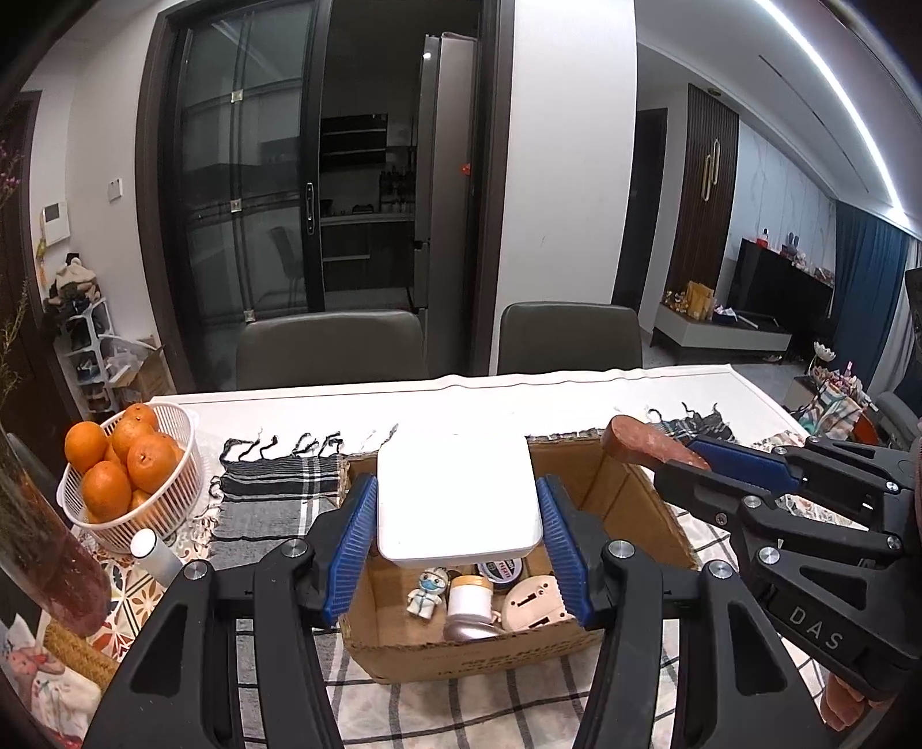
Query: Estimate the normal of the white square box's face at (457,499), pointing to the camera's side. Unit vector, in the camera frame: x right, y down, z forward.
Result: [0.01, -0.57, -0.82]
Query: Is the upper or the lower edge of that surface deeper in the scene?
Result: The upper edge
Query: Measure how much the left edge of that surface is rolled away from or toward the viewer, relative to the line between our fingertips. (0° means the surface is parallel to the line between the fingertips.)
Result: 1 deg away from the viewer
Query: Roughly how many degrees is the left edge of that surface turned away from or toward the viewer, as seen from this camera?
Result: 0 deg
